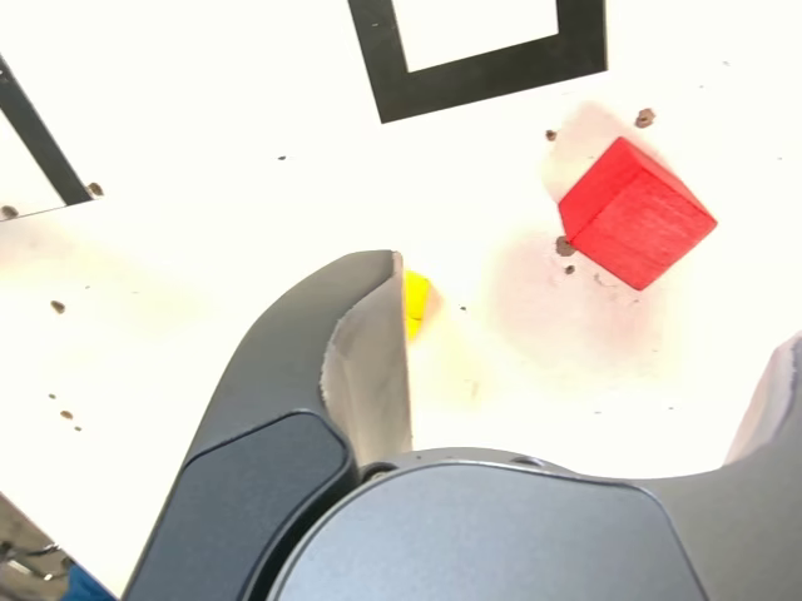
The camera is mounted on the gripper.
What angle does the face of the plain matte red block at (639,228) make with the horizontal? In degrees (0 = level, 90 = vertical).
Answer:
2°
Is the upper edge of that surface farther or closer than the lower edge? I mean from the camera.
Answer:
Closer
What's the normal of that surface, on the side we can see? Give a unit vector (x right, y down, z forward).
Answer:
[-0.12, 0.53, -0.84]
